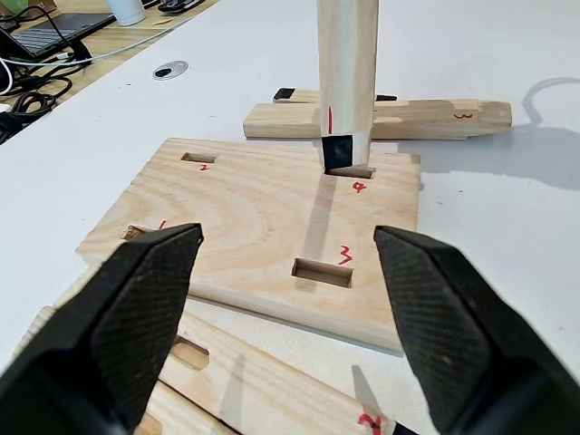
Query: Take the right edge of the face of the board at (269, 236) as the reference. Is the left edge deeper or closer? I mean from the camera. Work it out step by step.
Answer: Normal (right, down, forward): (-0.14, -0.60, -0.79)
Result: deeper
